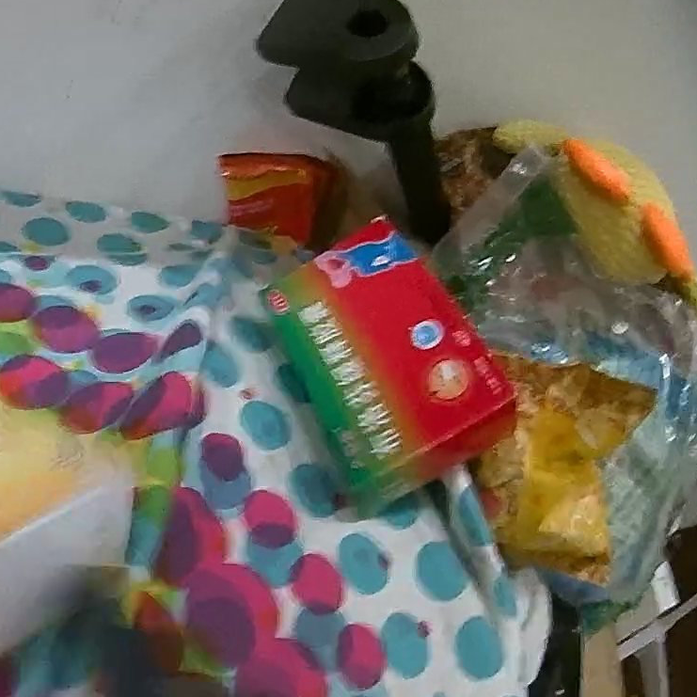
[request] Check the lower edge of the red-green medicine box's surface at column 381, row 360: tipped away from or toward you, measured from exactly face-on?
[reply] Toward.
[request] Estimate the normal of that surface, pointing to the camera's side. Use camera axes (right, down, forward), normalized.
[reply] (-0.22, -0.56, -0.80)
